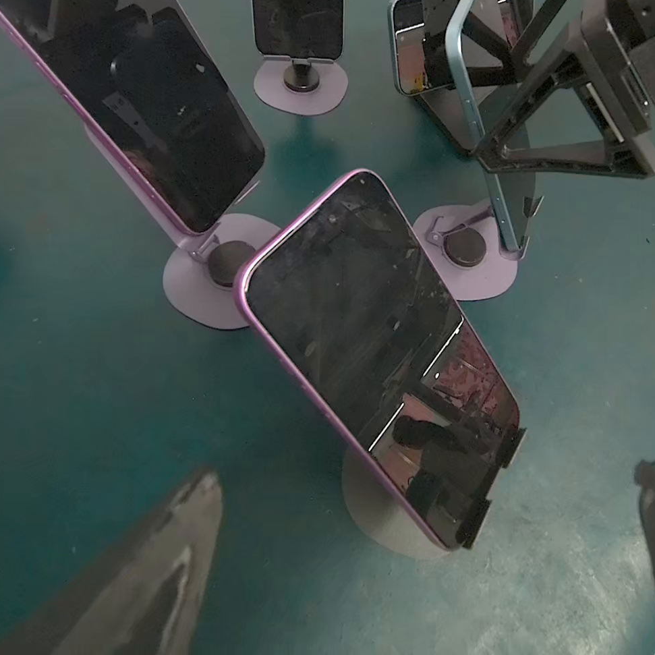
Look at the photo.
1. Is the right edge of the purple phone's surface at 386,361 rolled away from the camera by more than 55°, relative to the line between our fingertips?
no
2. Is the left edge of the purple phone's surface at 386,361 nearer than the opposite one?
yes
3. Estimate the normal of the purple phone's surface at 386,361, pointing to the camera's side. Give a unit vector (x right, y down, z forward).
x=0.49, y=0.06, z=-0.87
